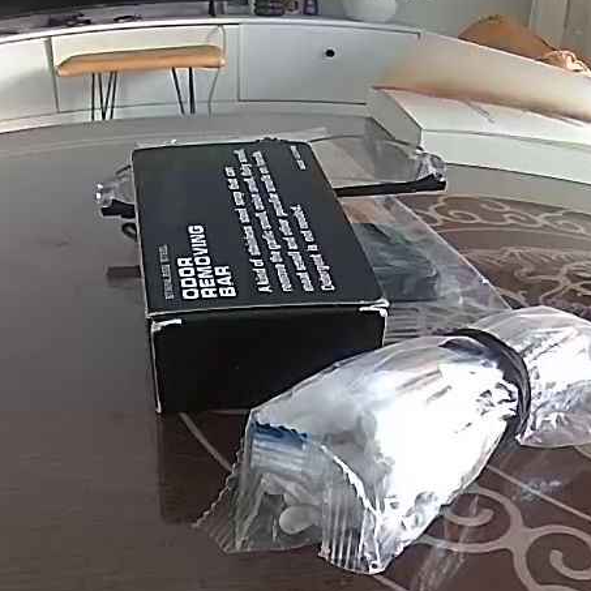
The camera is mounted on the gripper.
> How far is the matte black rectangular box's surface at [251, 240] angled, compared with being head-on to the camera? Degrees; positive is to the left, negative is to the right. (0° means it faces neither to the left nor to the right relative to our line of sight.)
-1
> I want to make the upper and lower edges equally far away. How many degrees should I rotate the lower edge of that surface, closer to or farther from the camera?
turn it 60° farther from the camera
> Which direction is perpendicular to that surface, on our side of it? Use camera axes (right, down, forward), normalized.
[0.05, -0.83, -0.56]
